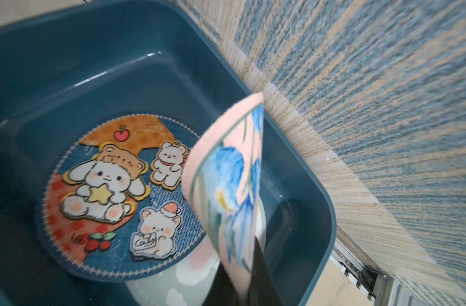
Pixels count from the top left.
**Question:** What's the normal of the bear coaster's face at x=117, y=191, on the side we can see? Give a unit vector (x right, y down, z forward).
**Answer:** (0.28, -0.30, -0.91)

